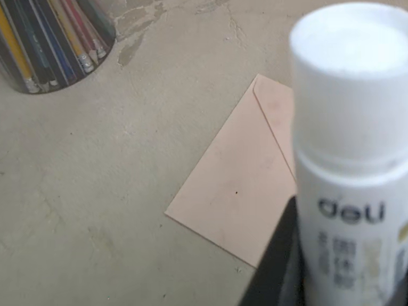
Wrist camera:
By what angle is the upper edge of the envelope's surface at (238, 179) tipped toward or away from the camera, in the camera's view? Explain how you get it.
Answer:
Normal (right, down, forward): [-0.29, -0.40, -0.87]
Result: away from the camera by 20°
